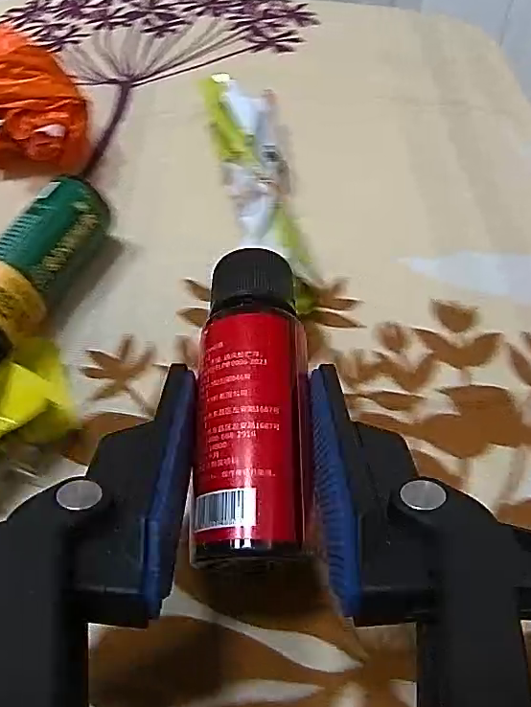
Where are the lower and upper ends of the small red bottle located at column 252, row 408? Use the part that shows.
column 251, row 567 and column 252, row 248

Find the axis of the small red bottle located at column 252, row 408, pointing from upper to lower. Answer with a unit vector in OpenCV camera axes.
(0.01, 0.84, -0.54)

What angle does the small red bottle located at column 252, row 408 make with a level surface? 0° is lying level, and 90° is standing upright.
1 deg

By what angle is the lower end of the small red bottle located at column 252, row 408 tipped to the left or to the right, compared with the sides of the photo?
0 deg

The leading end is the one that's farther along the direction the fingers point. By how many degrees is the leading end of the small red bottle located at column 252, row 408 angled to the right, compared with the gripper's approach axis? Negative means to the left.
0

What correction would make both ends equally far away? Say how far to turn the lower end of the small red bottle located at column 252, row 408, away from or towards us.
Turn it away from us by 29 deg

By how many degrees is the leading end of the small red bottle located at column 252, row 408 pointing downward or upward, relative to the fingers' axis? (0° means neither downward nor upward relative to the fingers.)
Up by 31 deg

